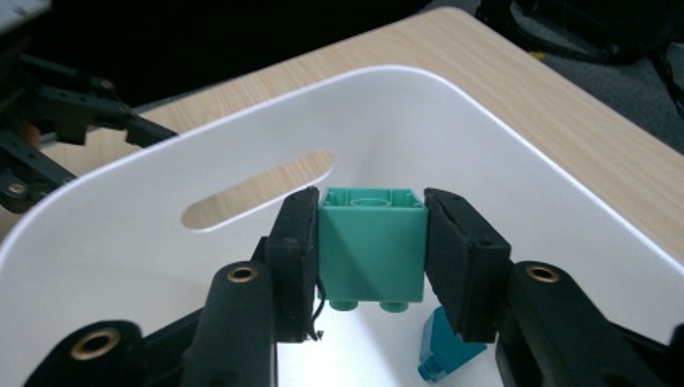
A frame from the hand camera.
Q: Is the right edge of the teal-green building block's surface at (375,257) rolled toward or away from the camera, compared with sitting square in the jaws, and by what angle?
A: toward by 4 degrees
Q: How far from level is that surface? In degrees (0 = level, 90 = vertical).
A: 47 degrees
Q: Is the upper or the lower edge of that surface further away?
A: lower
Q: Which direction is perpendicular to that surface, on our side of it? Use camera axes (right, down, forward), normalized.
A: [-0.07, 0.19, -0.98]
